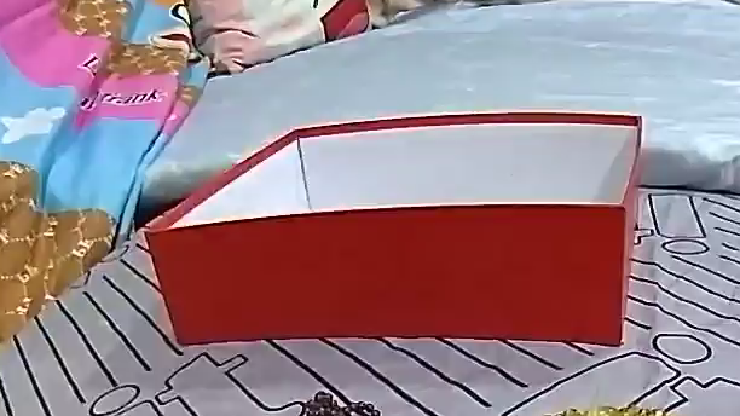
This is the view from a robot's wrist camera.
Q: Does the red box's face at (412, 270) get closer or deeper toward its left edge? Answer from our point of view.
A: Deeper.
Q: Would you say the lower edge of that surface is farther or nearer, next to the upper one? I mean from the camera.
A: Farther.
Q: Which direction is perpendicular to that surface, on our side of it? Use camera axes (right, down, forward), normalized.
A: [-0.32, 0.36, -0.88]
